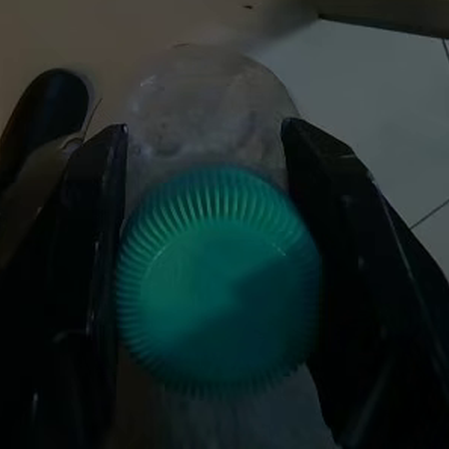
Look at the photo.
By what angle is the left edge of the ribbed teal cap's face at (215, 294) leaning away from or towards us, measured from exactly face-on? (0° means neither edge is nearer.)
Towards us by 3 degrees.

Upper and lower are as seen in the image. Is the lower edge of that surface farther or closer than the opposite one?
Farther.

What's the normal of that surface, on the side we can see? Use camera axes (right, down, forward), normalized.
[0.06, 0.24, -0.97]

